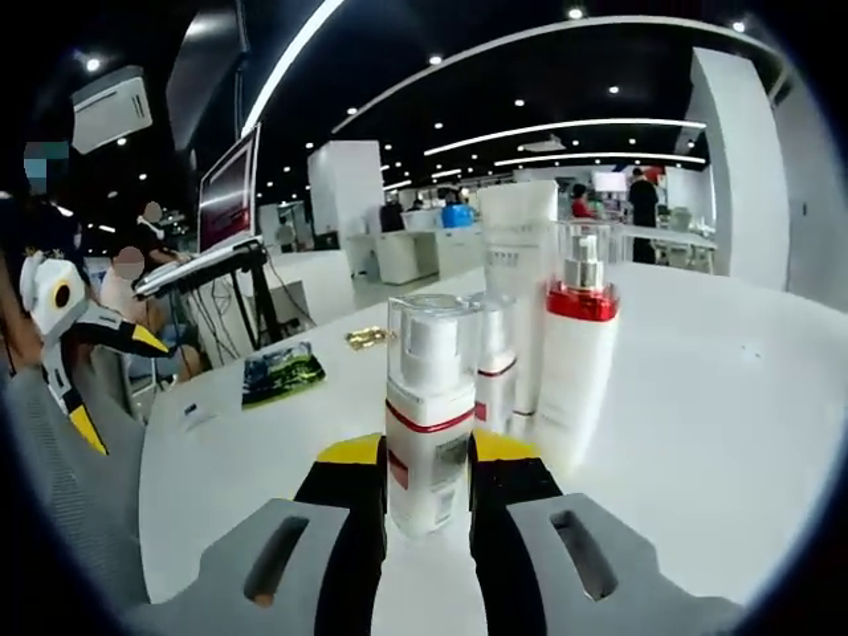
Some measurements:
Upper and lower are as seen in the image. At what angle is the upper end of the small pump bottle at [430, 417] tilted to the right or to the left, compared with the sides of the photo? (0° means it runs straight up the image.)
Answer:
right by 4 deg
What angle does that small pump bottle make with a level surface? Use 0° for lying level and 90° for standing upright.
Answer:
75 deg
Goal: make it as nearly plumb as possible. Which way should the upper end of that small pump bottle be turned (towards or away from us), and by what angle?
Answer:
turn it towards us by 10 deg
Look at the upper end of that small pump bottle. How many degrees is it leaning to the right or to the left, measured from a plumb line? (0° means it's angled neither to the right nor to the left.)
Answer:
right by 11 deg
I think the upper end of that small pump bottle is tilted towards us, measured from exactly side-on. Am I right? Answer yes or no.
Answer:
yes
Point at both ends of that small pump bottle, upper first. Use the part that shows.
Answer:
[439, 295] and [420, 537]
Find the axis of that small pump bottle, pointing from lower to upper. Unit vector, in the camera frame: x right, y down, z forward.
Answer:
[0.05, -0.98, -0.18]
